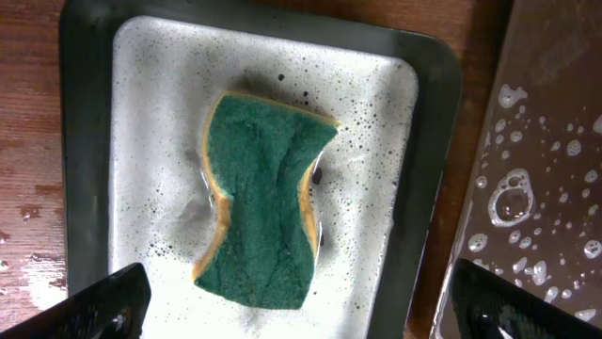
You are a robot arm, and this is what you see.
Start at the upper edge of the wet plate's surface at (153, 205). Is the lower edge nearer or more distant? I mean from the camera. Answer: more distant
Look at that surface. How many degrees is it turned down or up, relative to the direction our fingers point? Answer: up by 15°
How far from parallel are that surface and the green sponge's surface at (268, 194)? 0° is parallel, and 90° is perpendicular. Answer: 5°
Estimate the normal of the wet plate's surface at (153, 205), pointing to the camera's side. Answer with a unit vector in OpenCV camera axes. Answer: (0.13, 0.20, -0.97)
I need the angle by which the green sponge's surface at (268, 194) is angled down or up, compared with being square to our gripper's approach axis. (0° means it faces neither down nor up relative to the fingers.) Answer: up by 18°
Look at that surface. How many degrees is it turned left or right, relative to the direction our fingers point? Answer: right by 13°
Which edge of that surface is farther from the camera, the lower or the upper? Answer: lower
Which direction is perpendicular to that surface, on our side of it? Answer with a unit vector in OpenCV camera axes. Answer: (0.21, 0.14, -0.97)
